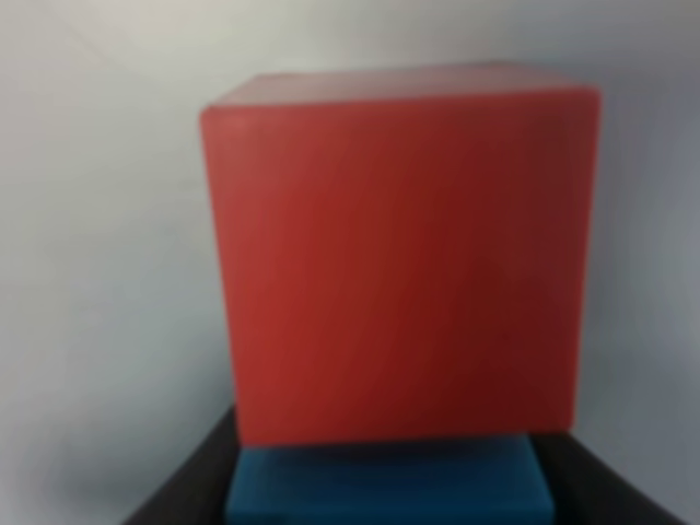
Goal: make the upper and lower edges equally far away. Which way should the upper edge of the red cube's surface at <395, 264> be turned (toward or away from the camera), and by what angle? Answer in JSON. {"turn": "away", "degrees": 21}
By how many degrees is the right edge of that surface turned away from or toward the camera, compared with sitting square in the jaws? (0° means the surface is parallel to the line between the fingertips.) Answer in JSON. {"direction": "away", "degrees": 2}
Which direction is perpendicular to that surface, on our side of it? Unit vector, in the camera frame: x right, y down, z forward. [0.05, 0.35, -0.94]
